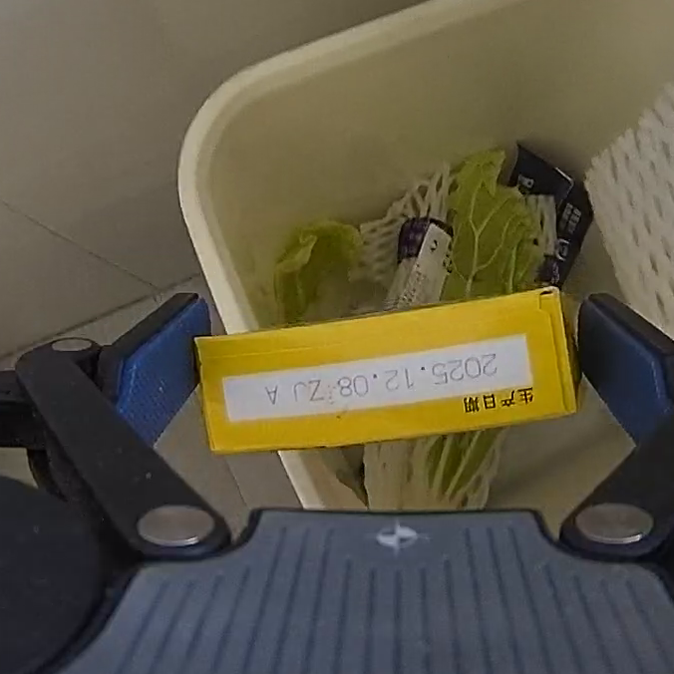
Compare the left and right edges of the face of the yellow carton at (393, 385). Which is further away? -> the left edge
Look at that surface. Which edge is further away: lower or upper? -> the lower edge
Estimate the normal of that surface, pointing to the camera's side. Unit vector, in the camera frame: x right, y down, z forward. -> (-0.22, 0.13, -0.97)
